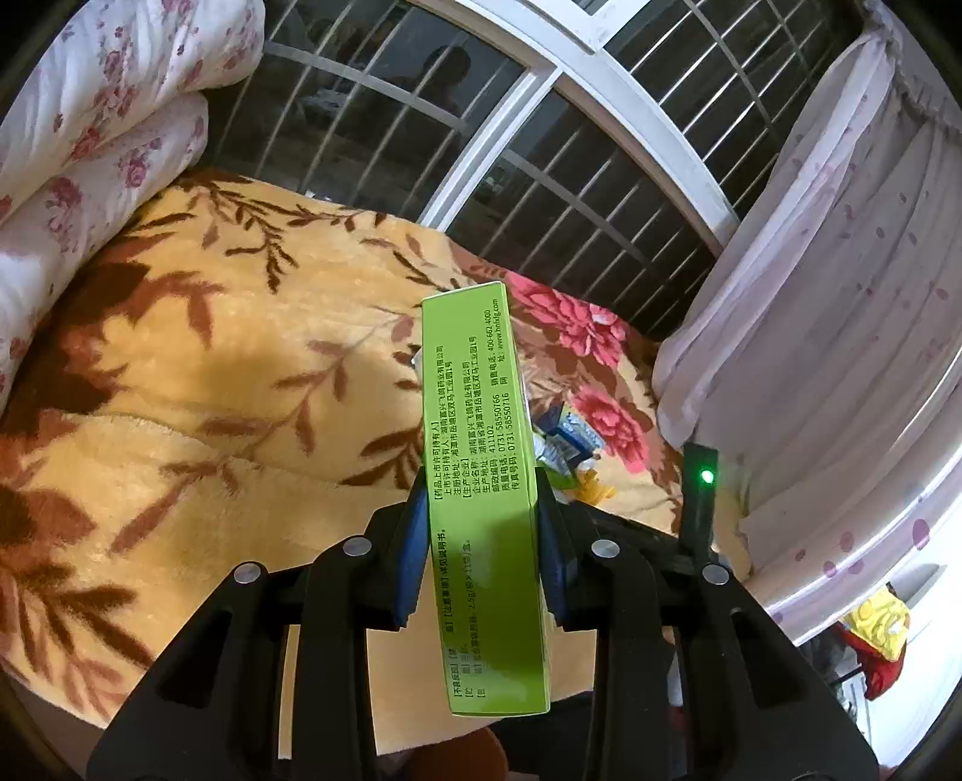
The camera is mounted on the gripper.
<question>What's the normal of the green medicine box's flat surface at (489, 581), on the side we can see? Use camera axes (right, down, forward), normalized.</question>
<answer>[-0.23, -0.38, -0.90]</answer>
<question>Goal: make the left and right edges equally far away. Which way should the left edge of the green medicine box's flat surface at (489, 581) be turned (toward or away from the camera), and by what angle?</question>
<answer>Turn it 12 degrees toward the camera.</answer>
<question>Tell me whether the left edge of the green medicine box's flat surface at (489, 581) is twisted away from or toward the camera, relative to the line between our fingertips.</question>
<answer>Away from the camera.</answer>
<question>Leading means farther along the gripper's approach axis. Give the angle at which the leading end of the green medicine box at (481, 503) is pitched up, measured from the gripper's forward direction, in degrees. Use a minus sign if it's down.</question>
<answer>53</answer>
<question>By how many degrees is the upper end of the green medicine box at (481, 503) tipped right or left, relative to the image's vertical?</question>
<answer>4 degrees left.</answer>
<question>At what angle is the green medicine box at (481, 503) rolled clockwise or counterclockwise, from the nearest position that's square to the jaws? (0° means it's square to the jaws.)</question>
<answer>6 degrees counterclockwise.</answer>
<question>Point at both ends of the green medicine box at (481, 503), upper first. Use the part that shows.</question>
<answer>(466, 283) and (499, 717)</answer>
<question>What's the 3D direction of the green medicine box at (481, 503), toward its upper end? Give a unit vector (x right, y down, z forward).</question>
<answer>[-0.07, -0.93, 0.37]</answer>
